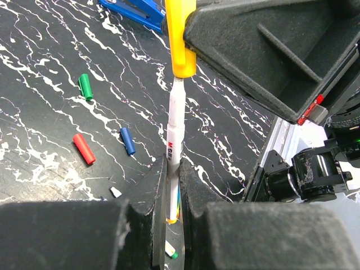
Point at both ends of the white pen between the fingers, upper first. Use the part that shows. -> <178, 77> and <172, 223>
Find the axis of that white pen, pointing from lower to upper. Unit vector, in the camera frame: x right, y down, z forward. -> (0.05, -0.82, -0.57)
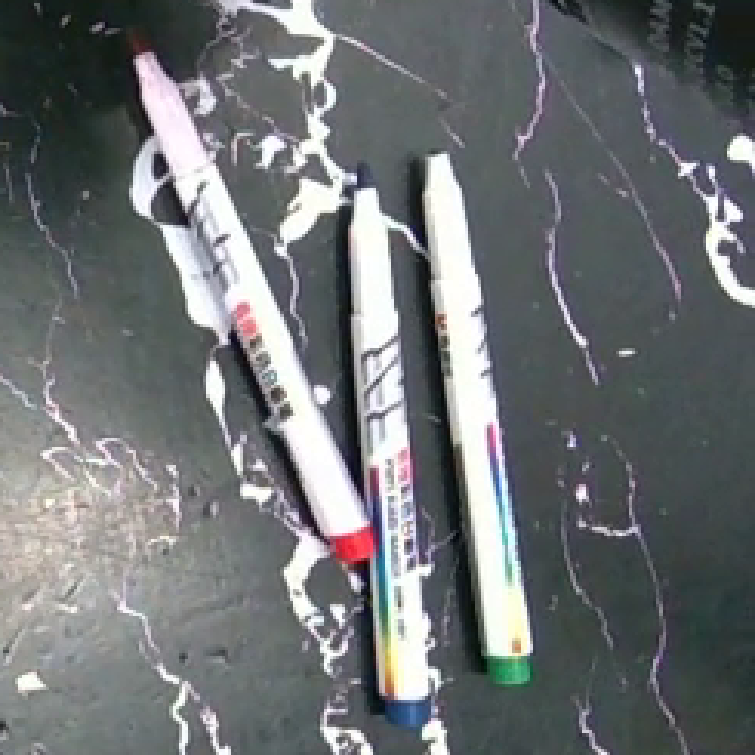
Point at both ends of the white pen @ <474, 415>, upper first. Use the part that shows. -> <434, 155> and <513, 682>
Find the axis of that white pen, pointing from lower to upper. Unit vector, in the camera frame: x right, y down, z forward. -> (-0.14, -0.98, -0.12)
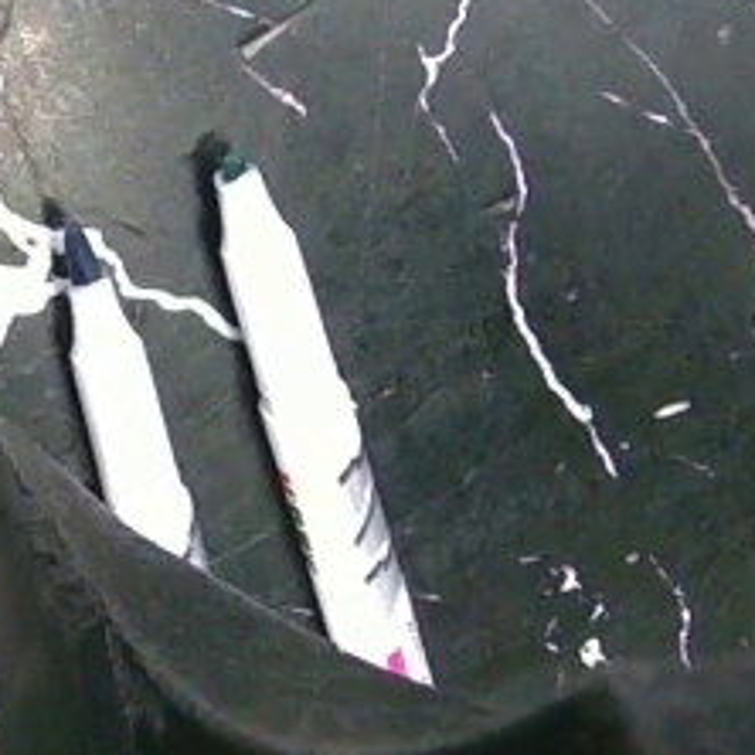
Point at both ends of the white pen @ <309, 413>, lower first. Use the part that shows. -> <390, 689> and <232, 154>
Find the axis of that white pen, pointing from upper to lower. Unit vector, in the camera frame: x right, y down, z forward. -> (0.21, 0.85, 0.48)
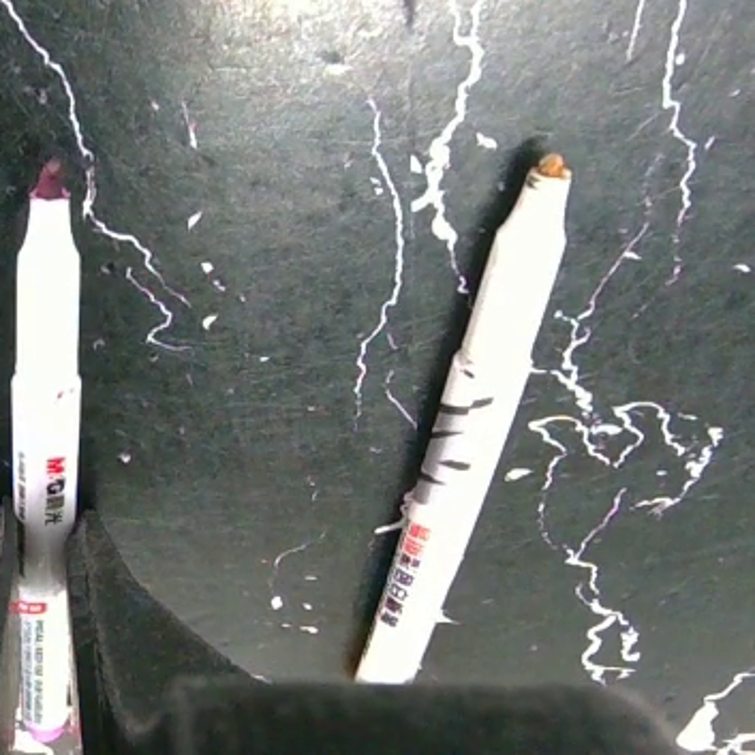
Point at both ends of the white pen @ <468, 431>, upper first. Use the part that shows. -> <559, 155> and <381, 689>
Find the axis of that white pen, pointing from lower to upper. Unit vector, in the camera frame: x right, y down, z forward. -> (0.16, -0.79, -0.59)
